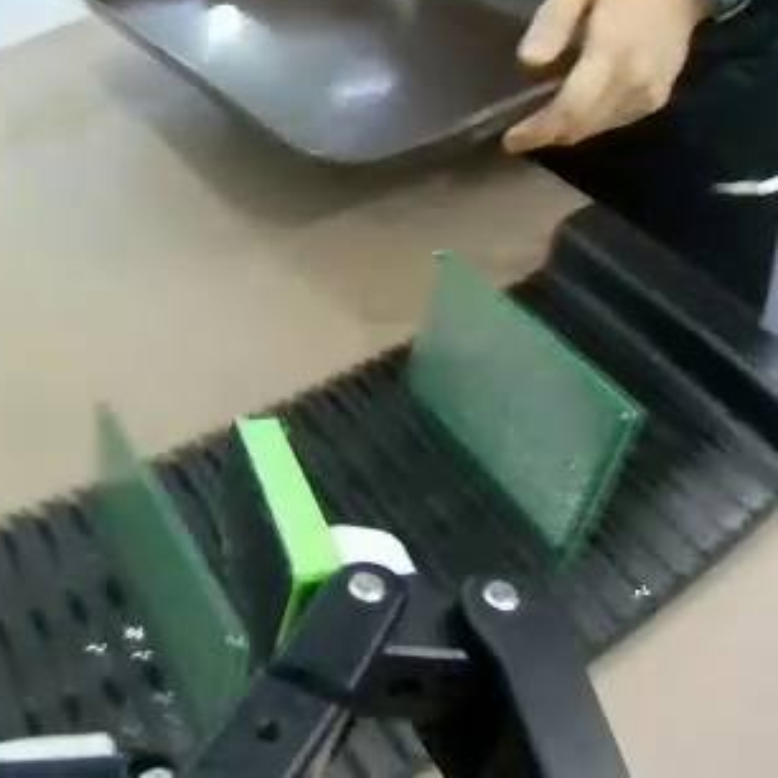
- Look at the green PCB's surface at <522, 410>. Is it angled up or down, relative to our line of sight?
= down
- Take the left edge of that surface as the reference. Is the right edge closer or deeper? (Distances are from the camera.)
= closer
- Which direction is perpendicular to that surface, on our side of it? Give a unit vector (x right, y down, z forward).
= (-0.80, 0.25, -0.54)
